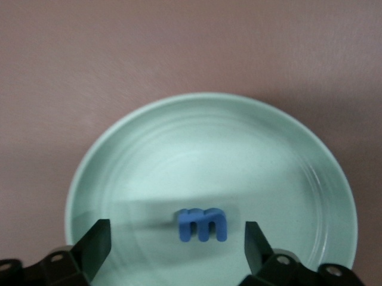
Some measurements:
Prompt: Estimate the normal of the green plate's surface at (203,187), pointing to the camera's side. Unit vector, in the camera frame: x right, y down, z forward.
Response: x=-0.09, y=0.16, z=-0.98

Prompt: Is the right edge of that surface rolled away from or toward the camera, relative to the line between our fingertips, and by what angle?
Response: toward by 4°

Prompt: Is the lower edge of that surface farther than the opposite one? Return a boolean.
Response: true

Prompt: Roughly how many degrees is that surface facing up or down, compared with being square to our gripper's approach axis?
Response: down by 5°

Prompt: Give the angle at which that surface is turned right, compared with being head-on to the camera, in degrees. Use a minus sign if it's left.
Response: -2

